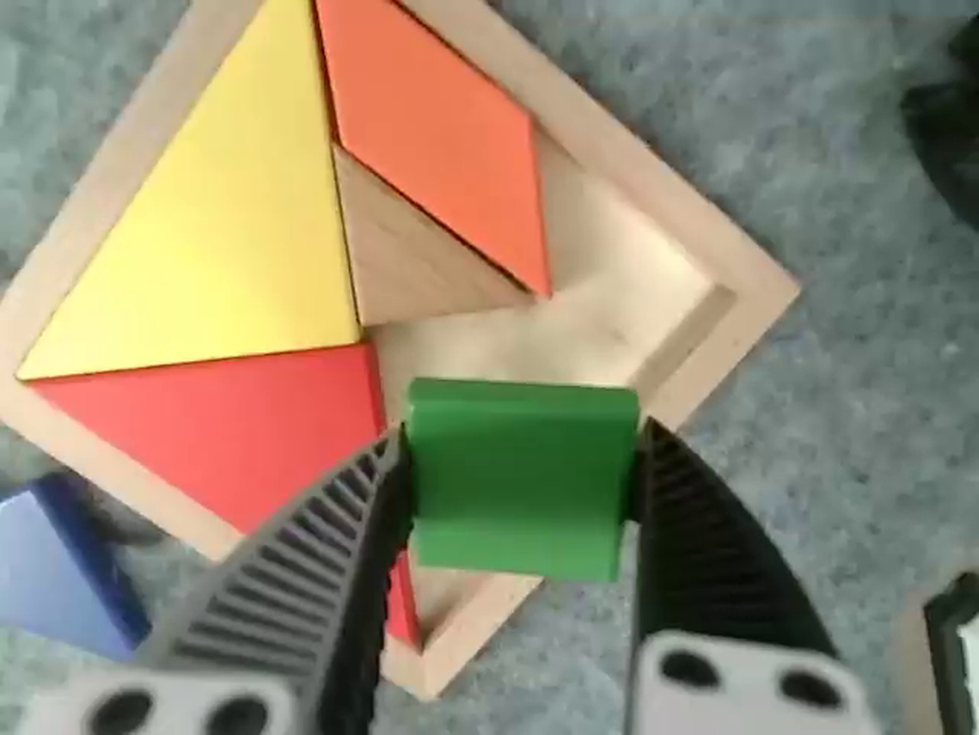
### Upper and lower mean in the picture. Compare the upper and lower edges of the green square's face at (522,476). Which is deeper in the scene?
The lower edge

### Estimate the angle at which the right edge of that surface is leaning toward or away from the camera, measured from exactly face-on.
Toward the camera by 4 deg

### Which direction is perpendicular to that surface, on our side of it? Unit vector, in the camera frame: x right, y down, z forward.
x=-0.10, y=0.37, z=-0.92

